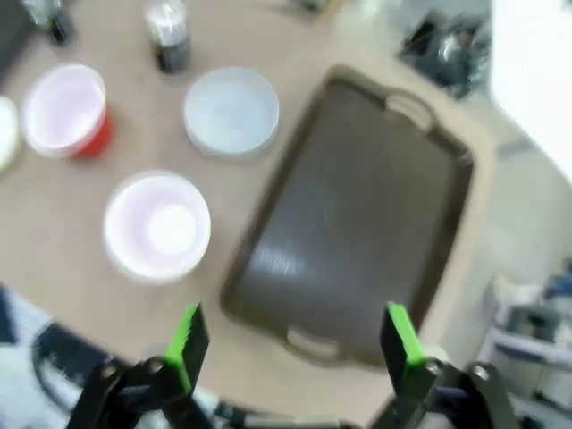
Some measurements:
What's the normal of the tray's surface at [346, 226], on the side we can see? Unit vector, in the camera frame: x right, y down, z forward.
(0.21, -0.08, -0.97)

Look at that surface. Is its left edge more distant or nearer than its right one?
nearer

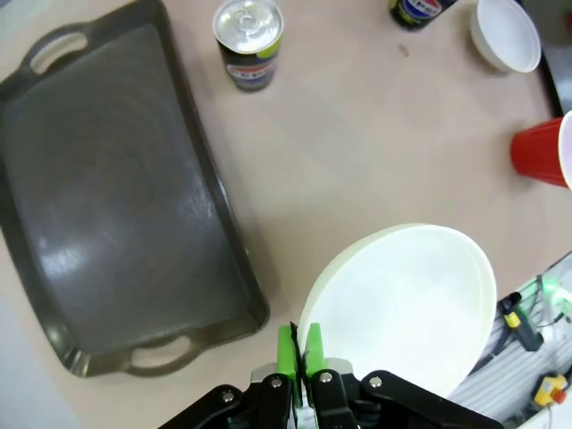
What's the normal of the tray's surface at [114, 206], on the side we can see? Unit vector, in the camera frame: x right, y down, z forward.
(0.08, 0.14, -0.99)

